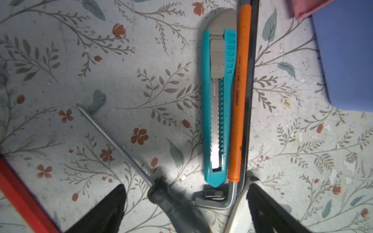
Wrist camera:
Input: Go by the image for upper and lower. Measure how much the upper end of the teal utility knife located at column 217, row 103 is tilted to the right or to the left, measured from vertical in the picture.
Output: 2° to the right
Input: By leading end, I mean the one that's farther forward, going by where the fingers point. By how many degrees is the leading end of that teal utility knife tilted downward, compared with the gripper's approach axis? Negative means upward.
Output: -72
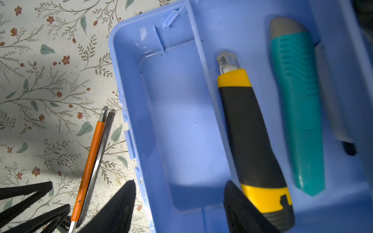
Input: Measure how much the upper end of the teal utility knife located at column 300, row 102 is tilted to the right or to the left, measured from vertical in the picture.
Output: 8° to the left
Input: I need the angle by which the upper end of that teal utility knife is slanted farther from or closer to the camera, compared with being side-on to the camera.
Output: 2° closer to the camera
